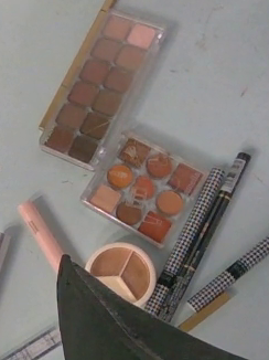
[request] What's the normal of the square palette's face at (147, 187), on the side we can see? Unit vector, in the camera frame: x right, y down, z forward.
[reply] (0.03, -0.27, -0.96)
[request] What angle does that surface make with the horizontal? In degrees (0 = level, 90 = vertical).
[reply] 1 degree
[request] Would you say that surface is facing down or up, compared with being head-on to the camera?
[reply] Up
